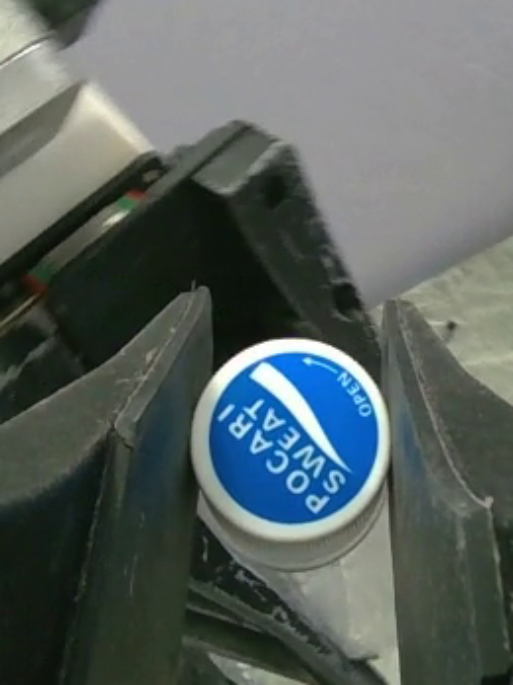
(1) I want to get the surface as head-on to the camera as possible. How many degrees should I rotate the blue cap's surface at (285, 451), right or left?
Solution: 0°
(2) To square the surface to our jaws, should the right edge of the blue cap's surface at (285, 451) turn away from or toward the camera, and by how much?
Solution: turn it 3° toward the camera
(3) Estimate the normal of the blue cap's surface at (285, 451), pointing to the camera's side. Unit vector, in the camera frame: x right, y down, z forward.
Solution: (-0.03, -0.23, -0.97)
